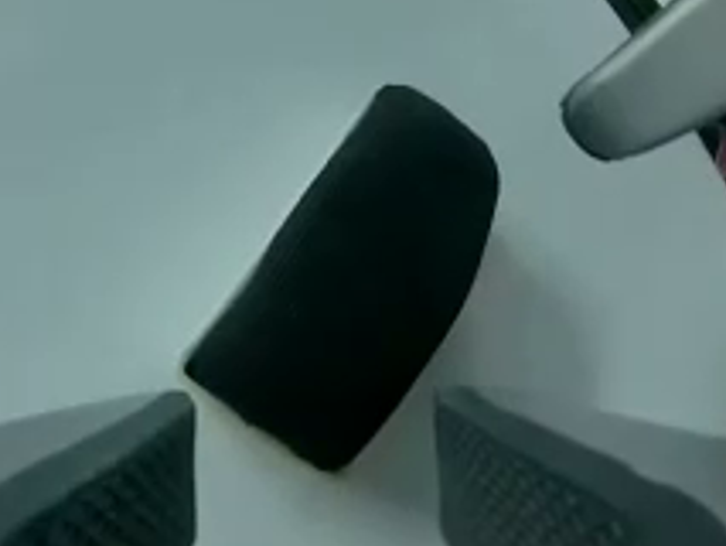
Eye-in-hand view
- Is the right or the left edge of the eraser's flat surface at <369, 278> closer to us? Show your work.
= Normal (right, down, forward): (0.38, -0.12, -0.92)
Result: the left edge
